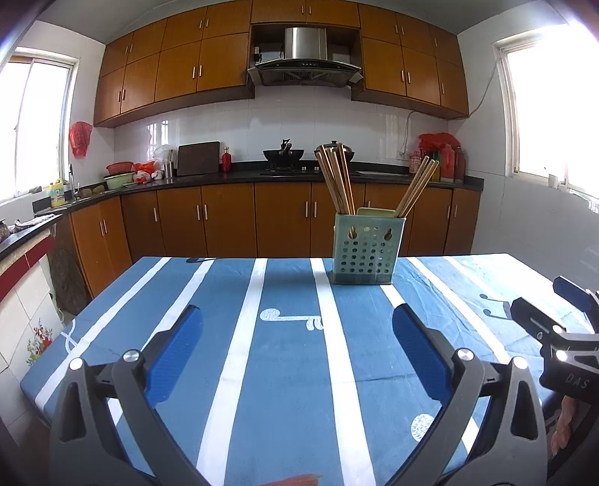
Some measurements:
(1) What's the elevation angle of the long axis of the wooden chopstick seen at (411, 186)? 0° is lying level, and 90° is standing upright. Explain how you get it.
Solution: Ends: upper (428, 156); lower (394, 217)
Axis, lower to upper (right, down, forward): (0.31, -0.75, -0.58)
Up: (0.02, -0.93, -0.36)
Result: 66°.
